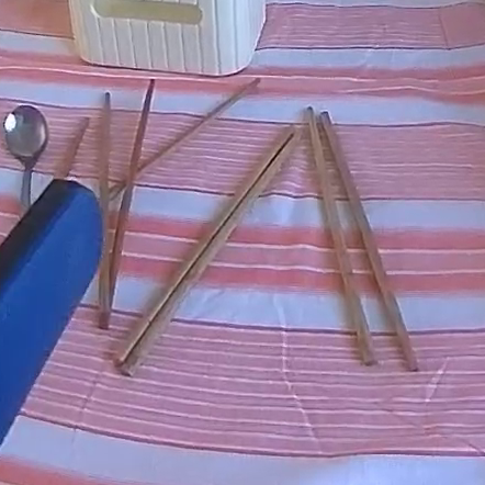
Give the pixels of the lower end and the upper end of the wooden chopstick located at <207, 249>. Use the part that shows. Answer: <118, 369> and <297, 128>
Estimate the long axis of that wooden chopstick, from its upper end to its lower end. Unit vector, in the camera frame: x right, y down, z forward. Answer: [-0.46, 0.67, -0.59]
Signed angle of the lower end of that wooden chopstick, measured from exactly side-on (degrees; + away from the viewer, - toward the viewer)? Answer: -36
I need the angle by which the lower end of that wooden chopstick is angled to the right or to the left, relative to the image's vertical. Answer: 37 deg to the left
